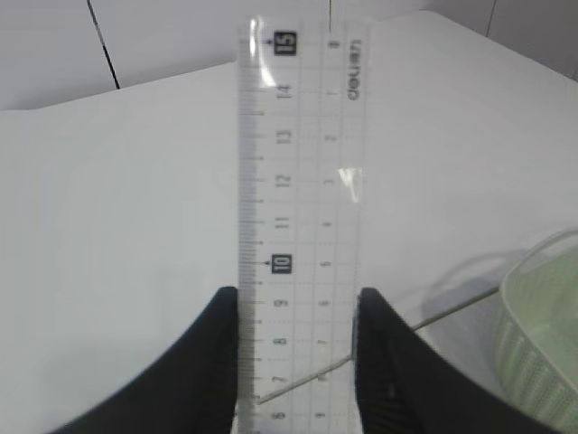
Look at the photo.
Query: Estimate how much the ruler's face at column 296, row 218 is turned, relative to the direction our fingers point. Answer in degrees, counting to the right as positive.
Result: 4
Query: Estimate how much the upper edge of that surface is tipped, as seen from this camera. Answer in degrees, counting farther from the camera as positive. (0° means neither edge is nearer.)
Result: -12
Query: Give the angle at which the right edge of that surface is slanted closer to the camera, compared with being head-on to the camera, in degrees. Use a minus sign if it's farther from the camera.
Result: -4
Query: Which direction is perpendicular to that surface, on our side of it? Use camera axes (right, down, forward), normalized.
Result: [0.05, 0.21, -0.98]
